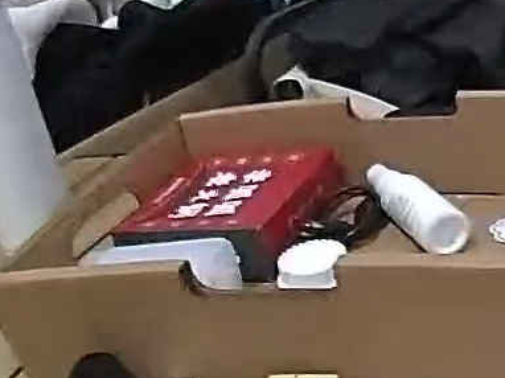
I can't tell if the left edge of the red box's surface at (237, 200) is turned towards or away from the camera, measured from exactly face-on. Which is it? away from the camera
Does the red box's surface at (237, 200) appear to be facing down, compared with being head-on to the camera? no
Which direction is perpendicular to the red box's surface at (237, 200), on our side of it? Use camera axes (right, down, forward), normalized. [-0.26, -0.89, -0.36]
